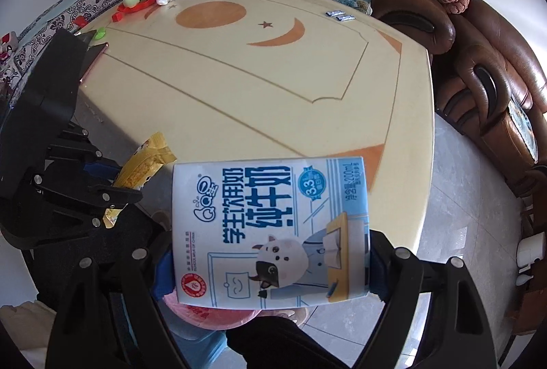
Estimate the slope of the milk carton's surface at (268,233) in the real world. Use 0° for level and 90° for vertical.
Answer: 11 degrees.
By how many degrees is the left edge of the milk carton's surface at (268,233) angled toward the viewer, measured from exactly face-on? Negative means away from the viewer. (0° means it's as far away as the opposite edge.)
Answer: 0
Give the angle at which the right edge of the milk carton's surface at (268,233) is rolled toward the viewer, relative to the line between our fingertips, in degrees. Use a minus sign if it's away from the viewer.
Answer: -1
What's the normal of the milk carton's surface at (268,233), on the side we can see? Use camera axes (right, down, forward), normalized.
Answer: x=0.03, y=-0.15, z=-0.99
